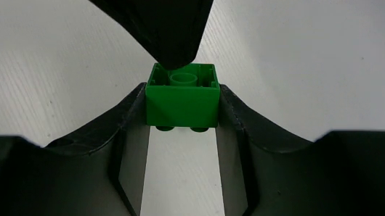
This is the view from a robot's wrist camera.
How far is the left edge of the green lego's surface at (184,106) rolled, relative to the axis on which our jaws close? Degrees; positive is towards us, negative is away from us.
-1

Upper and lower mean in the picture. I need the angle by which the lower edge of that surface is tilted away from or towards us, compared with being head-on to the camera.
27° away

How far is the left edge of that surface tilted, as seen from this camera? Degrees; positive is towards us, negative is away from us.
-2

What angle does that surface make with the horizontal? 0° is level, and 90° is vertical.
28°

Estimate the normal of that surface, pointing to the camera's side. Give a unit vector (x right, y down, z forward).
(-0.01, 0.47, -0.88)

